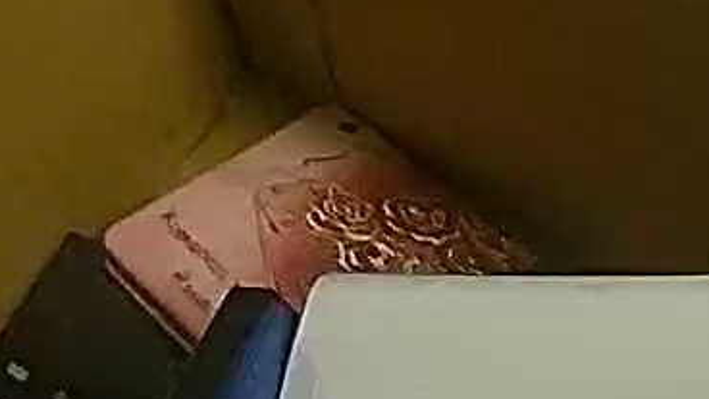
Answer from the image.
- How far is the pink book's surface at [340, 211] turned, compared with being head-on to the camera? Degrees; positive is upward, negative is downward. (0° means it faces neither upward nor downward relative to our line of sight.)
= 41
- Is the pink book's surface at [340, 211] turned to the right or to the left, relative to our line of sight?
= right
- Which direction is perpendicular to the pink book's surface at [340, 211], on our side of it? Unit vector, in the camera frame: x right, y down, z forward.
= [0.13, -0.66, -0.74]
